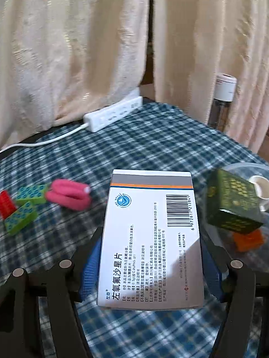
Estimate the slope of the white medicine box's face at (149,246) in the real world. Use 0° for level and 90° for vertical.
8°.
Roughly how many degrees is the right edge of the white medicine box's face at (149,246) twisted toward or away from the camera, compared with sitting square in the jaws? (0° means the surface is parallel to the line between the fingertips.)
Away by 3°.
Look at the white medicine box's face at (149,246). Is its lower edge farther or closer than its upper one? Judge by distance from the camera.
Closer.
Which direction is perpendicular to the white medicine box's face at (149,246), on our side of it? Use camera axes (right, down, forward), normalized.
[-0.01, -0.61, -0.79]
